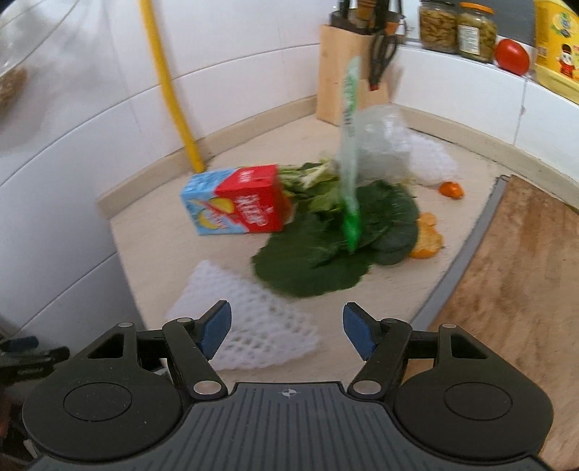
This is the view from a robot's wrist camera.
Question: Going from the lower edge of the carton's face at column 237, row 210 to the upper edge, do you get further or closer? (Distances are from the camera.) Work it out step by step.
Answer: Normal (right, down, forward): [-0.12, 0.69, -0.71]
Result: Closer

